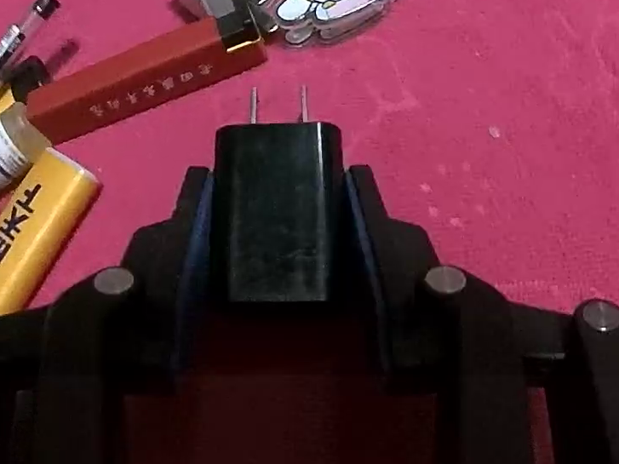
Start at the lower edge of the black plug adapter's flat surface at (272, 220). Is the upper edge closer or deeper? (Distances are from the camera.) deeper
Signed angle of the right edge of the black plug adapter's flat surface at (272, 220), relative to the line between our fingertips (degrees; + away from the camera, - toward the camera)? -3
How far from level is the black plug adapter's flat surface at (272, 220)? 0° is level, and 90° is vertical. 14 deg
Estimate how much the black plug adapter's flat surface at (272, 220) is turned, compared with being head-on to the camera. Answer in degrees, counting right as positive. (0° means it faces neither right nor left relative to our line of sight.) -4
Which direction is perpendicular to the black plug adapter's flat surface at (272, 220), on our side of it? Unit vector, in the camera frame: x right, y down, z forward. (0.00, -0.20, -0.98)
